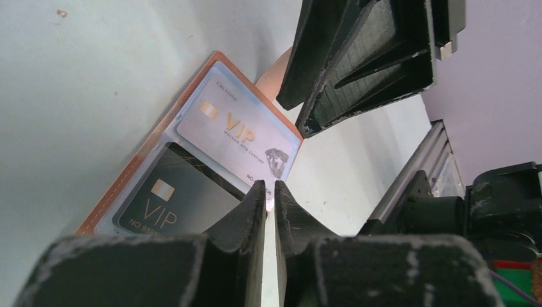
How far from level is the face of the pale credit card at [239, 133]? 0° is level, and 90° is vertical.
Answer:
3 degrees
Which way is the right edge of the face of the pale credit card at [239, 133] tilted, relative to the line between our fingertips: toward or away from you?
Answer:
away
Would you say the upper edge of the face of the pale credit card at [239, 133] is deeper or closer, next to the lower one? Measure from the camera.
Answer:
deeper
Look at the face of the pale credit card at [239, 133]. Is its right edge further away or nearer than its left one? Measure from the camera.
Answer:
further away
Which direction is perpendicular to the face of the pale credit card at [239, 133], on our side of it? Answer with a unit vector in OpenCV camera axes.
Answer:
x=0.64, y=-0.21, z=-0.74
